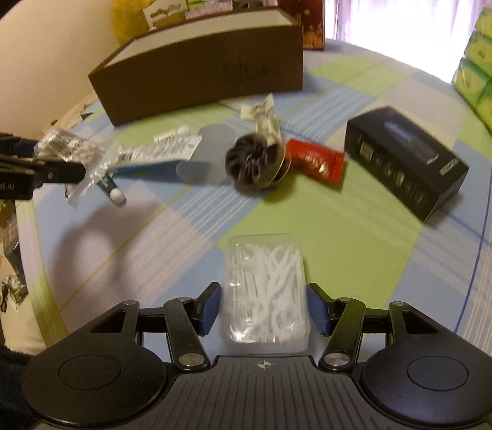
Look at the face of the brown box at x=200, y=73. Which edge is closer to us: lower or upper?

Upper.

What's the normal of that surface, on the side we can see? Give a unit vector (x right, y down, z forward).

(0.06, 0.83, -0.55)

